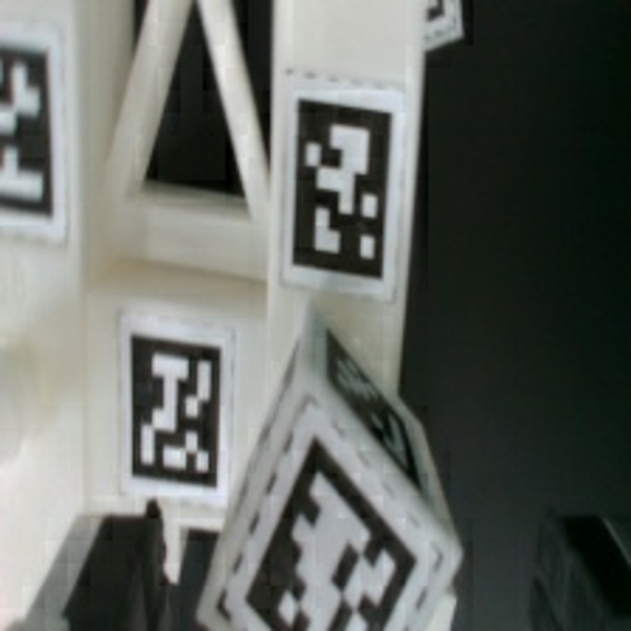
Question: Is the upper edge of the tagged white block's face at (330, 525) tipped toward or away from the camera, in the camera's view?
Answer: Toward the camera

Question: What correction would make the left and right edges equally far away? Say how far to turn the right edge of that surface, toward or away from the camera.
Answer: Turn it toward the camera by 2°

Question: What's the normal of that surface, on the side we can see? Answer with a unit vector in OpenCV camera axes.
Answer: [-0.01, 0.24, -0.97]

